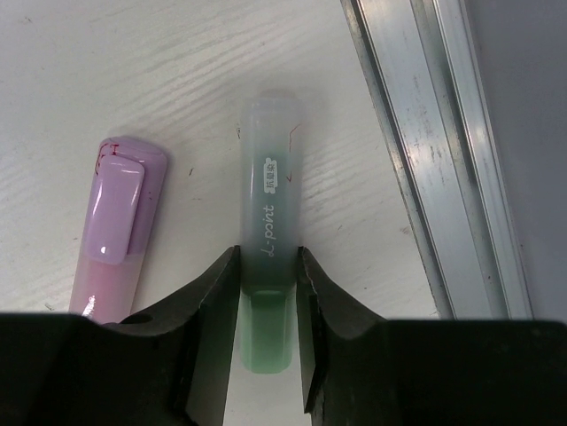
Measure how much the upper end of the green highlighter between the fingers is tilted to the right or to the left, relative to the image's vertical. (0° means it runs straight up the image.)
Right by 2°

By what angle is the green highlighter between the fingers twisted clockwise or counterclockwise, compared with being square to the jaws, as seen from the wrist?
CW by 3°

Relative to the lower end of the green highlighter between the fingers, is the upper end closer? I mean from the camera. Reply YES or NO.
YES

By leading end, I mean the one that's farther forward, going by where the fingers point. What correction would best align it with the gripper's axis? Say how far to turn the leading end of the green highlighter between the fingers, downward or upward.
Turn it down by 51°

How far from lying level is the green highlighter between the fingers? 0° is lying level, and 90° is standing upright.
7°

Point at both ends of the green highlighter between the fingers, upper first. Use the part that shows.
x=274, y=97 and x=263, y=373

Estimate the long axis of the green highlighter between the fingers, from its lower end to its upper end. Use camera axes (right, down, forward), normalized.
(0.05, -0.98, -0.19)

